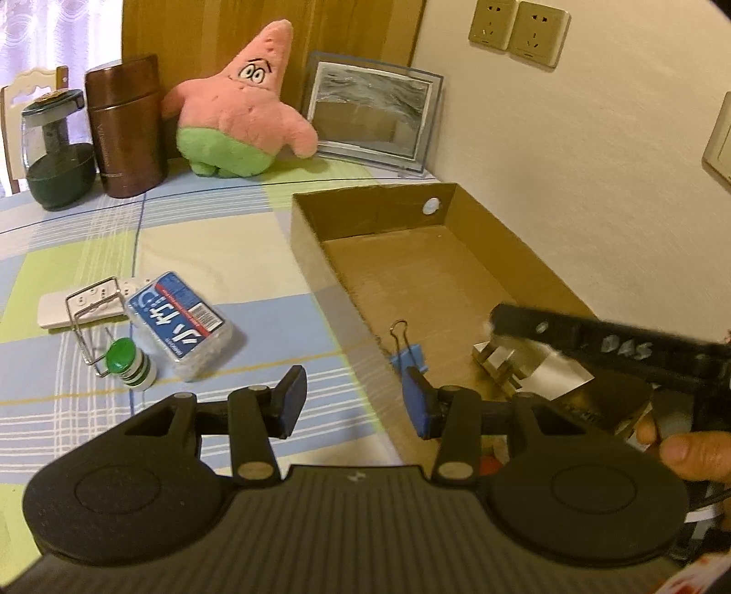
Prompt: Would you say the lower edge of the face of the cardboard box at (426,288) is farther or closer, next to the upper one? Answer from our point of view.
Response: Closer

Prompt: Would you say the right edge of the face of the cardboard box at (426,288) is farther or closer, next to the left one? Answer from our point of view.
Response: Farther

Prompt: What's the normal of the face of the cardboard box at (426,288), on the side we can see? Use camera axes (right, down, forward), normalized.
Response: x=0.18, y=-0.68, z=-0.72

